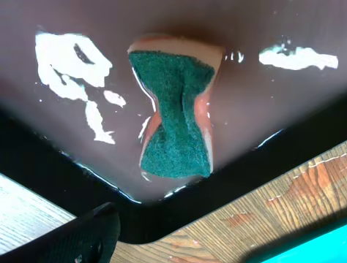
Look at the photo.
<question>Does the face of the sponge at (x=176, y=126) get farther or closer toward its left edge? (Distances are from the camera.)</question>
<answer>Farther.</answer>
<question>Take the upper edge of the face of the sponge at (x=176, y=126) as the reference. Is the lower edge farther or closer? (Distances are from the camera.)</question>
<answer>Farther.</answer>
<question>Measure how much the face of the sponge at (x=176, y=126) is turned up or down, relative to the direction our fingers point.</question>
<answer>5 degrees down.</answer>
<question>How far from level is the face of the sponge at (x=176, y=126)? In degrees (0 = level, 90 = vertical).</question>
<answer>6 degrees.</answer>
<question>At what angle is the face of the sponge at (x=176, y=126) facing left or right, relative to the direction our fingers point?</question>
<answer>2 degrees right.</answer>
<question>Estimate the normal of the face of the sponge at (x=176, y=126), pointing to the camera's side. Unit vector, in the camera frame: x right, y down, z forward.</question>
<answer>x=-0.18, y=0.51, z=-0.84</answer>
